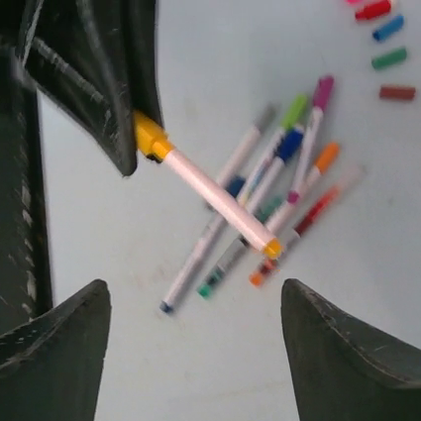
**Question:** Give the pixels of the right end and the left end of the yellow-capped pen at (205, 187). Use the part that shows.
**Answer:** (280, 253) and (129, 119)

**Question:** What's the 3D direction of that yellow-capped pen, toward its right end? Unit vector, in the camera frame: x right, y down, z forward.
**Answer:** x=0.66, y=0.61, z=-0.44

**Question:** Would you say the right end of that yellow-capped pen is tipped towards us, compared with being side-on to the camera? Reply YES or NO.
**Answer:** YES

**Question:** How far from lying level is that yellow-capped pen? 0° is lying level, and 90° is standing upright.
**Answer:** 4 degrees

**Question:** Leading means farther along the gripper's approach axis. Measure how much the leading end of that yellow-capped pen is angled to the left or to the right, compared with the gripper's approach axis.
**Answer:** left by 40 degrees

